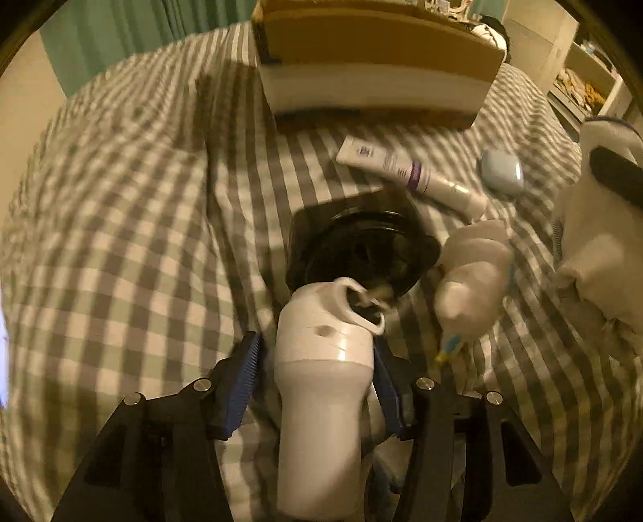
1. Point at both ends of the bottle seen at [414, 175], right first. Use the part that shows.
[483, 213] and [340, 145]
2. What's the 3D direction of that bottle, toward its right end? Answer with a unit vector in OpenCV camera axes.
[0.92, 0.39, -0.06]
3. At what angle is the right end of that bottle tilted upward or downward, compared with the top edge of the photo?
26 deg downward.
